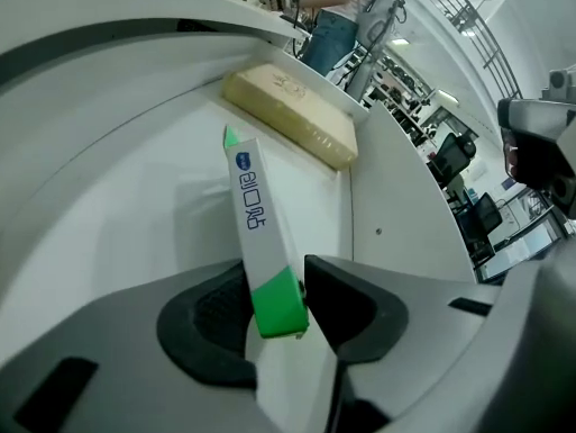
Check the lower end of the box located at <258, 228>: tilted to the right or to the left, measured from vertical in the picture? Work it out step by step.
Ends: lower <286, 340>; upper <238, 125>
Result: Right.
